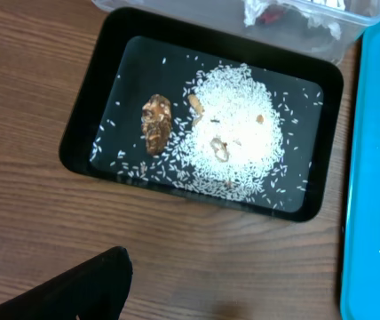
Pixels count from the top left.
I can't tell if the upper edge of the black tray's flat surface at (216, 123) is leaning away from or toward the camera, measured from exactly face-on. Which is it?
away
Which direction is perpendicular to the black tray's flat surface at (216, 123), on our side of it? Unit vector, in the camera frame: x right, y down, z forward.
x=-0.14, y=-0.14, z=-0.98
